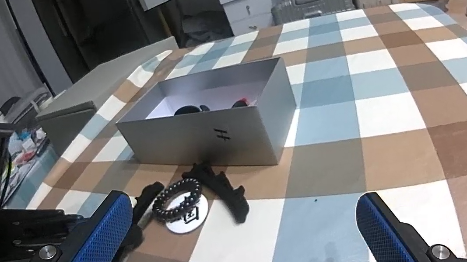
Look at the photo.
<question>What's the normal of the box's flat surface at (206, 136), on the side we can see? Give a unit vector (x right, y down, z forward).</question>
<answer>[-0.35, 0.62, -0.70]</answer>
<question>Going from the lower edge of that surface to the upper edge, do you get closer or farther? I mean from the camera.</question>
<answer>Closer</answer>
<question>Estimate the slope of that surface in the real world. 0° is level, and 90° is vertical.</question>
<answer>89 degrees</answer>
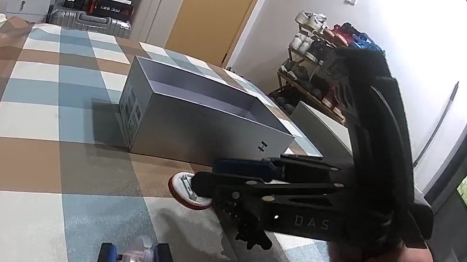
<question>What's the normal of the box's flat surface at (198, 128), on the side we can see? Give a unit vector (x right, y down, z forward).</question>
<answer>[0.41, 0.56, -0.71]</answer>
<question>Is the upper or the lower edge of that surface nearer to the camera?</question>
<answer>The upper edge</answer>
